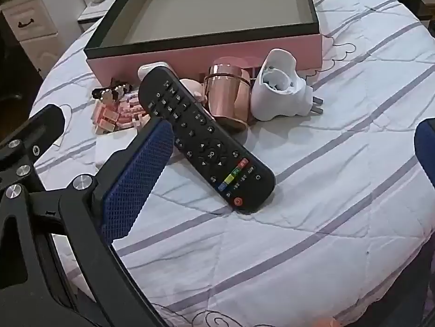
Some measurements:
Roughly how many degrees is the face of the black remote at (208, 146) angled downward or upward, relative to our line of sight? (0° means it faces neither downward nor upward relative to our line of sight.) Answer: downward by 2°
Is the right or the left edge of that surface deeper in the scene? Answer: the left edge
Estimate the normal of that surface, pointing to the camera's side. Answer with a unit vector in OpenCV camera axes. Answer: x=-0.42, y=0.09, z=-0.90
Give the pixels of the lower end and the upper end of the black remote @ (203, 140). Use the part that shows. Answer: (265, 203) and (147, 71)
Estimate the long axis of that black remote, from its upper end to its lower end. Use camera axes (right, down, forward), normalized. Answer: x=0.65, y=0.72, z=-0.23
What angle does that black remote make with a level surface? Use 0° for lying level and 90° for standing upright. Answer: 18°
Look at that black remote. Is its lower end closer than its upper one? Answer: yes
